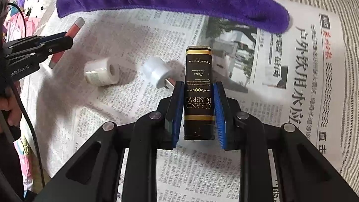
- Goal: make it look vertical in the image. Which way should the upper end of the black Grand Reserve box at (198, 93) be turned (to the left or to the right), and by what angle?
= Turn it 1° to the right.
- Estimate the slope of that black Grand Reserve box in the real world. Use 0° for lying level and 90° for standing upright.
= 0°.
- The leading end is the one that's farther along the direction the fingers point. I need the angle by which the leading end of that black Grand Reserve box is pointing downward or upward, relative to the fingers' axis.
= 47° upward.
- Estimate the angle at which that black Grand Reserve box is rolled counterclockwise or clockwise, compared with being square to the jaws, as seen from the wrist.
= 2° counterclockwise.
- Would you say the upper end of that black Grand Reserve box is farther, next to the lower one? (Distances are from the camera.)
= Yes.
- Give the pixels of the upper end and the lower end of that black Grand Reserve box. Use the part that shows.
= (198, 45) and (199, 140)
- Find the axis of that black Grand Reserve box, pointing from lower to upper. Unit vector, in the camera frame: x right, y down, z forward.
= [0.02, -0.99, 0.14]
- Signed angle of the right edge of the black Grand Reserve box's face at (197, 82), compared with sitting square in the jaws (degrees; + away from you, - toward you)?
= 1
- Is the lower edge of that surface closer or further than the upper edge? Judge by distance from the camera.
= Closer.
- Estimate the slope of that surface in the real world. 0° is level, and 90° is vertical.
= 8°.
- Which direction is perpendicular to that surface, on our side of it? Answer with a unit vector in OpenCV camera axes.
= [-0.10, -0.16, -0.98]
